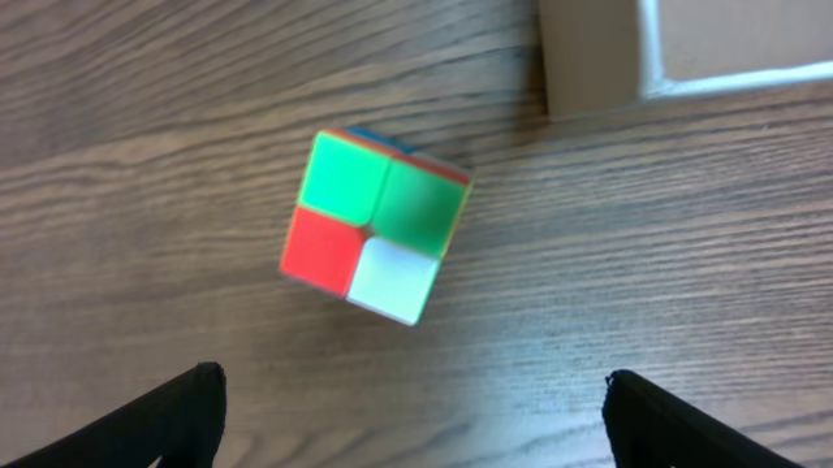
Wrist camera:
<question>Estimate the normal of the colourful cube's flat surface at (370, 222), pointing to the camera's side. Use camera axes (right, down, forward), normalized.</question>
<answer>x=-0.16, y=0.25, z=-0.95</answer>
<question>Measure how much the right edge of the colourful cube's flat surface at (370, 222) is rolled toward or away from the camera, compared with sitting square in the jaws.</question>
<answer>toward the camera by 9°</answer>
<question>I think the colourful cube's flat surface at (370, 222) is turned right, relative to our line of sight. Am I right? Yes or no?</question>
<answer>no</answer>
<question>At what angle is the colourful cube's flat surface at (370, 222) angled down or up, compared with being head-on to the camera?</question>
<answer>down by 13°</answer>
